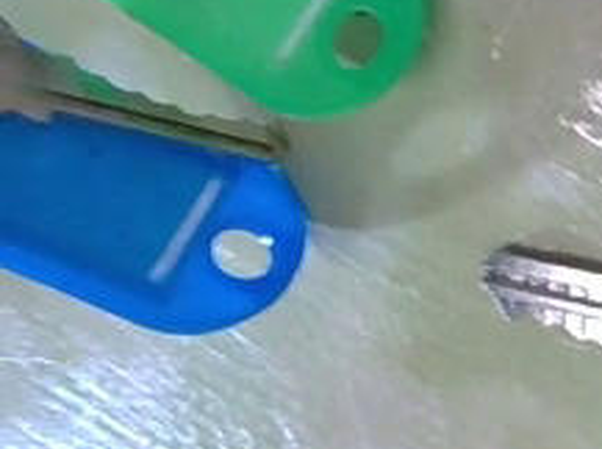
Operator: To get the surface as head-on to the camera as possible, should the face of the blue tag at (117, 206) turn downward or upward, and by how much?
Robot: turn it down by 4 degrees
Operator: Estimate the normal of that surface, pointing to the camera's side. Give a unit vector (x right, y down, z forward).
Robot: x=0.07, y=-0.05, z=-1.00
